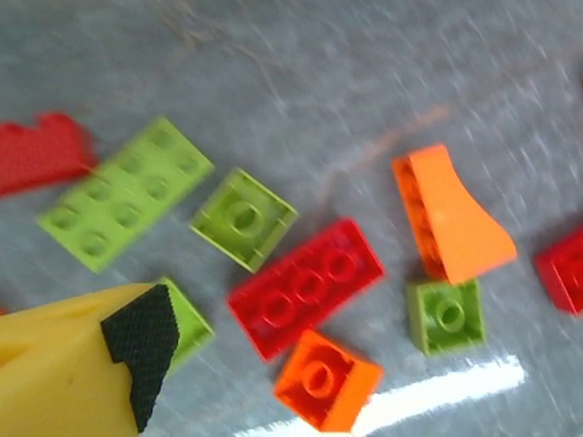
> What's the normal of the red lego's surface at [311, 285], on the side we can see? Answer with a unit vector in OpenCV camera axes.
(0.10, -0.07, -0.99)
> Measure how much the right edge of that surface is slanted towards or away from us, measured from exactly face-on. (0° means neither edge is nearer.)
8° away from us.
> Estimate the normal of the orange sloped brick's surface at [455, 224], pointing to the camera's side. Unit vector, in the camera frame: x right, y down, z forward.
(0.11, 0.01, -0.99)
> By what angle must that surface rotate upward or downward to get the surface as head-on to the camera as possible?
Turn it 1° upward.
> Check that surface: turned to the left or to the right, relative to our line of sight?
To the right.
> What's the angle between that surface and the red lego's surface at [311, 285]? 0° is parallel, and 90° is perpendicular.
5°.
